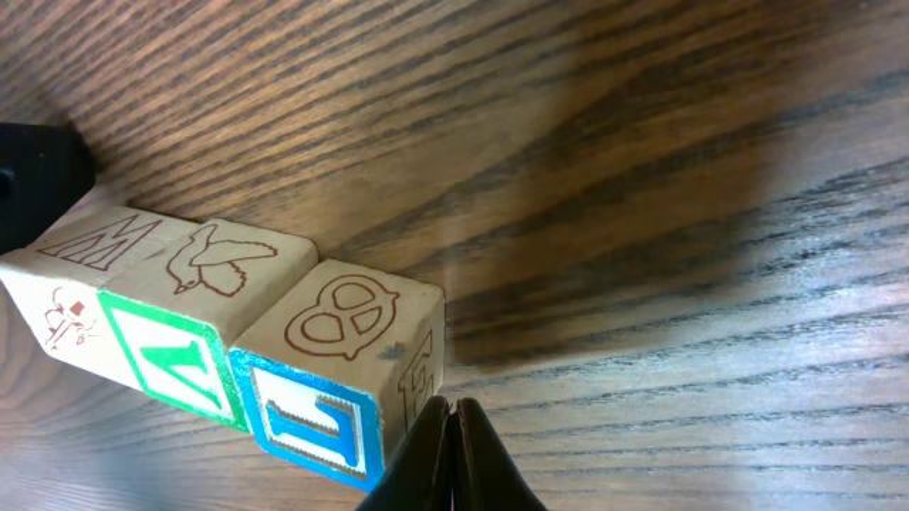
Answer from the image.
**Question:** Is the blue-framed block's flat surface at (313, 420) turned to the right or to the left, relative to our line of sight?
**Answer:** left

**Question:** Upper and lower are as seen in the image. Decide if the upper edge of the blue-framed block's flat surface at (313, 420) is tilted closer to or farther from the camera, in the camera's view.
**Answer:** closer

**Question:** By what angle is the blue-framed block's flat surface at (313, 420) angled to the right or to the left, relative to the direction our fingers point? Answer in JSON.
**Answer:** {"direction": "left", "degrees": 20}

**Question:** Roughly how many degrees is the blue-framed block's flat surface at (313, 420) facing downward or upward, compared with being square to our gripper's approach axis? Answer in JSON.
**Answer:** {"direction": "down", "degrees": 4}

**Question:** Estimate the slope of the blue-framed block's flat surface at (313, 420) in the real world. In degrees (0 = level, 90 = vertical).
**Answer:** 3°

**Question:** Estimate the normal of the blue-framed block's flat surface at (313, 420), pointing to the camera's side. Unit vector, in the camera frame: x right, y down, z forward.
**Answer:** x=-0.33, y=0.45, z=-0.83

